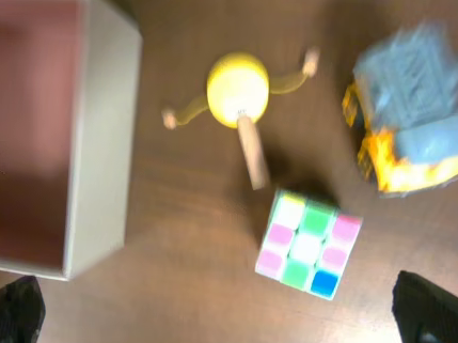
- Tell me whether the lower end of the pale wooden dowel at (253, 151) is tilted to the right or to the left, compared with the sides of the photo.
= right
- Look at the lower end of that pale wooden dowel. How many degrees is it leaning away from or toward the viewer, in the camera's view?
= 4° toward
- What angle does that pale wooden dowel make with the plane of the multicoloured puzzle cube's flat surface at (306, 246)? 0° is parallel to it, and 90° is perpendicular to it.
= 2°
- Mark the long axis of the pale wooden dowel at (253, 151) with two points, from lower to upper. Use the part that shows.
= (262, 188) and (243, 115)
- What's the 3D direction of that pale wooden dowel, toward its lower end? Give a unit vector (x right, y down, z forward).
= x=0.25, y=0.97, z=-0.03
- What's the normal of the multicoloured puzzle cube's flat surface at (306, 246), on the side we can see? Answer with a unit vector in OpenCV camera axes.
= x=-0.13, y=0.04, z=-0.99
